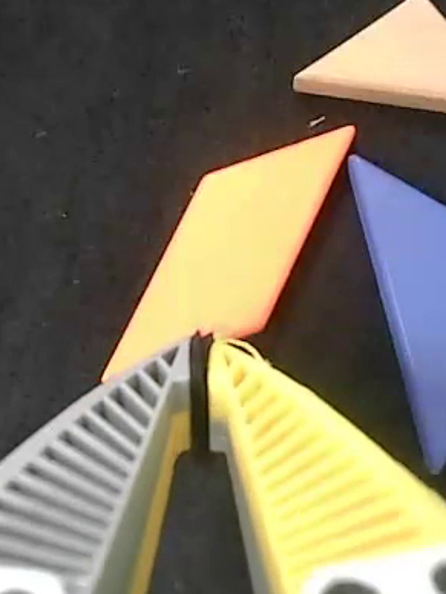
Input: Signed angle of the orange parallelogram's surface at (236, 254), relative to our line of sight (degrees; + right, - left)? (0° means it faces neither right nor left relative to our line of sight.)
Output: -4
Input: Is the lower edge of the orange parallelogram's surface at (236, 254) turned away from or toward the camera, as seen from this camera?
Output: toward the camera
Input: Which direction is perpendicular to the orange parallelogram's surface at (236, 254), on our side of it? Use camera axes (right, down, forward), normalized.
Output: [-0.08, -0.14, -0.99]
